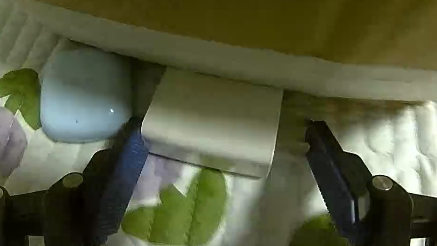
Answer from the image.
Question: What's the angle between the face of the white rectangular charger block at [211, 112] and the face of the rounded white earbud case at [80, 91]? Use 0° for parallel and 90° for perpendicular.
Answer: 7 degrees

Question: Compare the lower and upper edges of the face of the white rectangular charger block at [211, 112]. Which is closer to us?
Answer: lower

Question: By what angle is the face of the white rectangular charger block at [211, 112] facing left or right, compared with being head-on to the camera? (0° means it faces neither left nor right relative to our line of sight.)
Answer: left by 2 degrees

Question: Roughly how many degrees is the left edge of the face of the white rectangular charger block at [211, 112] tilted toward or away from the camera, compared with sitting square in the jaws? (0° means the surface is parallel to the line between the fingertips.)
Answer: 0 degrees

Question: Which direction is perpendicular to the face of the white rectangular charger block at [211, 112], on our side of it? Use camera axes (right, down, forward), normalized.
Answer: (-0.02, -0.36, -0.93)

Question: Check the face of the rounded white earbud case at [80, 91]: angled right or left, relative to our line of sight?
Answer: left

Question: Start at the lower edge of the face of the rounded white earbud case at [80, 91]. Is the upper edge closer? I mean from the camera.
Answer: no

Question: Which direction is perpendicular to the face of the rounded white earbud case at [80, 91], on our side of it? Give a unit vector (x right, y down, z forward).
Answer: (-0.11, -0.28, -0.95)

